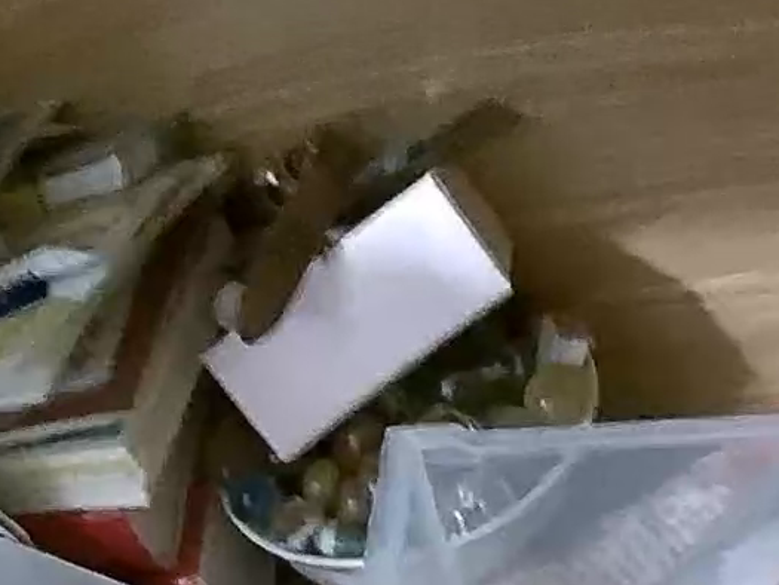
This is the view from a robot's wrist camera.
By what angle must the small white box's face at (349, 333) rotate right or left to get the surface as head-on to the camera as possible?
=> Turn it right by 7°.
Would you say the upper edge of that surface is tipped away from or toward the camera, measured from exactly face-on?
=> Toward.
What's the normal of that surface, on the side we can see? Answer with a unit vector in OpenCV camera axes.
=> x=-0.08, y=0.25, z=-0.96
